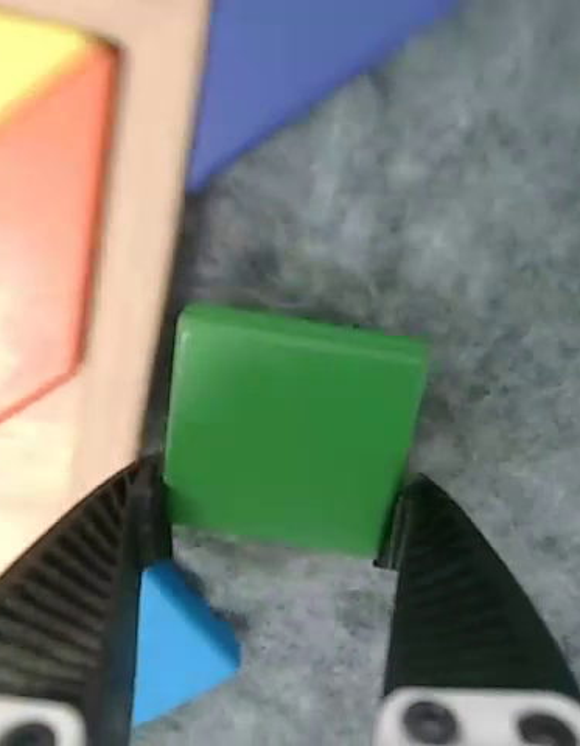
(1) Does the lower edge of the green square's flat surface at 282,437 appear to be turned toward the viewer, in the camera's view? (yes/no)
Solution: No
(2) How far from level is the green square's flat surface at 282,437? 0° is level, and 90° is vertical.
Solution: 6°
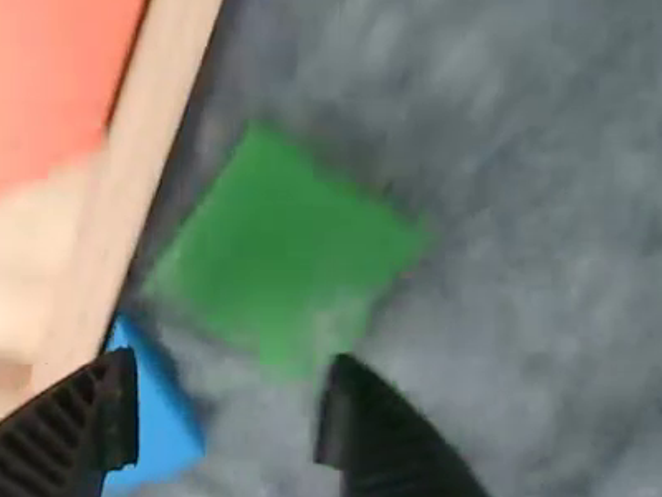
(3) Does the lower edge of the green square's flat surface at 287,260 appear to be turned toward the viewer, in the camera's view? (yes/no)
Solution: No
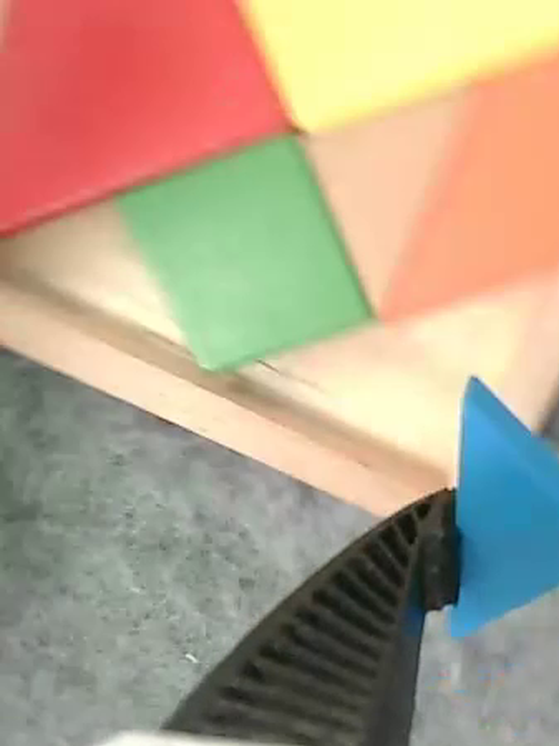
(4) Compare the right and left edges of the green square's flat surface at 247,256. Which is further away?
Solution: Left
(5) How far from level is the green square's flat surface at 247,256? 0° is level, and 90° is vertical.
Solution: 2°
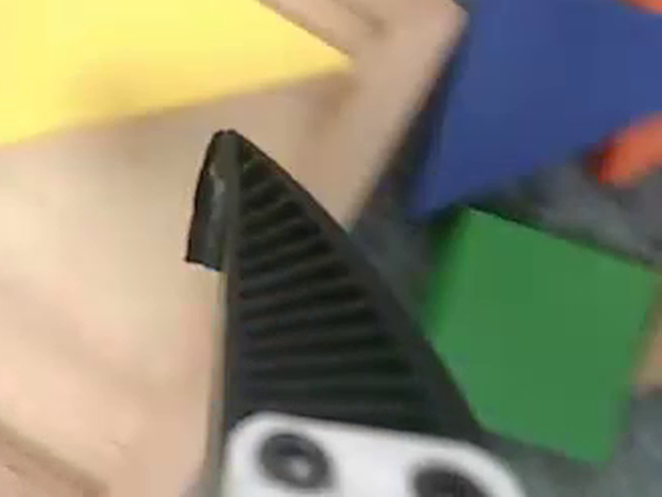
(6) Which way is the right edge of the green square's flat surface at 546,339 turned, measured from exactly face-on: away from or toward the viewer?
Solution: Away
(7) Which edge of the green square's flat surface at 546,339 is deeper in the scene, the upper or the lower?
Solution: Lower
